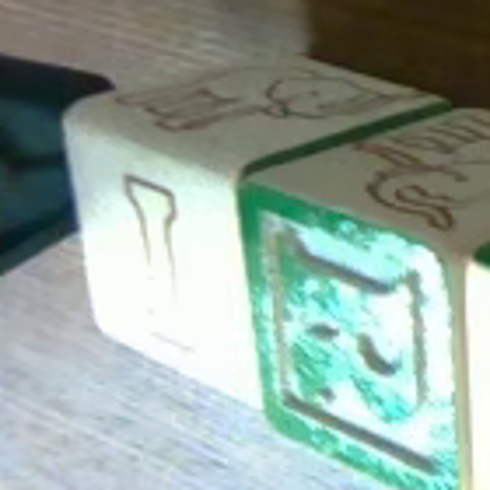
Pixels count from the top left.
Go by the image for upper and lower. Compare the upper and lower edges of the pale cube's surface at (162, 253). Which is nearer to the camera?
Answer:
upper
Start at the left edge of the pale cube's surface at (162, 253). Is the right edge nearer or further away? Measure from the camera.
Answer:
nearer
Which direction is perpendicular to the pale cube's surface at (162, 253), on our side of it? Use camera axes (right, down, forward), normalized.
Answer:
(-0.81, 0.32, -0.50)
